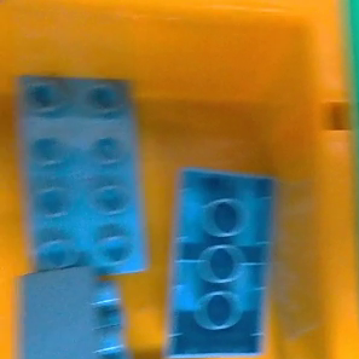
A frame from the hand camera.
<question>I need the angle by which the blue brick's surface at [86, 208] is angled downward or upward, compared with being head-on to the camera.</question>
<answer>7° up</answer>
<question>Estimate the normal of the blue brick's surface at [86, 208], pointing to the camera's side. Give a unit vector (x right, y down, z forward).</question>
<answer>(0.07, -0.17, -0.98)</answer>
